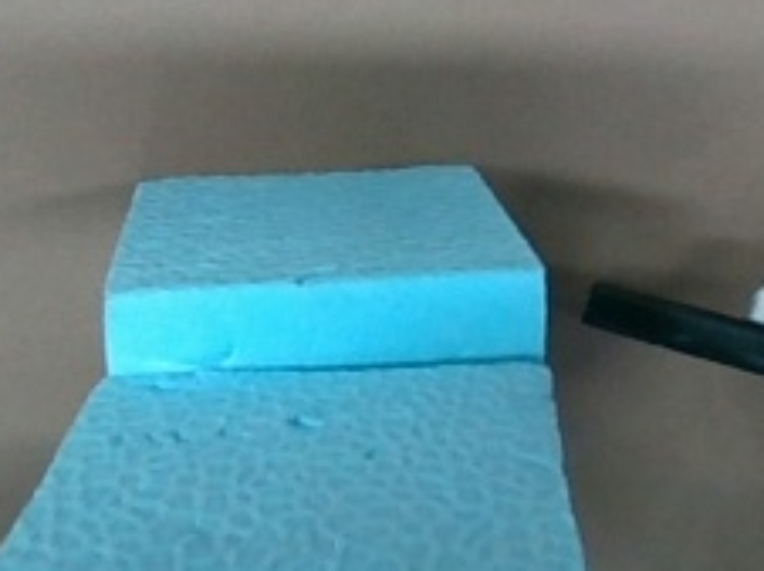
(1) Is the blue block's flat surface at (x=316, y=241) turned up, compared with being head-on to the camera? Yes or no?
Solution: Yes
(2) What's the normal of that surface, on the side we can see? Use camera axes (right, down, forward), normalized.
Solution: x=-0.02, y=-0.95, z=-0.32
